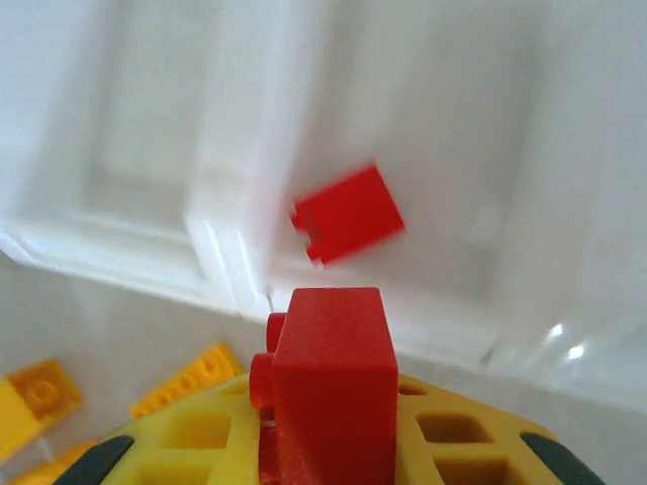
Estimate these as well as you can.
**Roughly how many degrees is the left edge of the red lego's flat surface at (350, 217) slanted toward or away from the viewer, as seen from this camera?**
Away by 3°.

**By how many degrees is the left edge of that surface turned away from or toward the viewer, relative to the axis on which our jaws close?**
Away by 7°.

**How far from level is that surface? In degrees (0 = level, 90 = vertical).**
2°.

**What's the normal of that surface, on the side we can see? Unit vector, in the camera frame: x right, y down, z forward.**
(-0.11, 0.07, -0.99)

